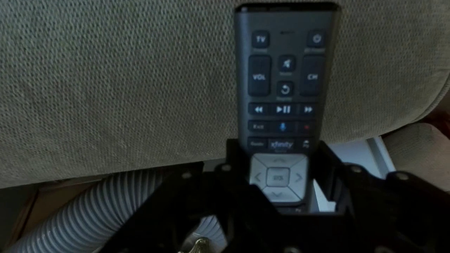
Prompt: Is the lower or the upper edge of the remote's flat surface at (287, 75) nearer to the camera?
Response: upper

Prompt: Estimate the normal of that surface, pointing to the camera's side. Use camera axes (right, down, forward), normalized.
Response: [-0.05, 0.46, -0.88]

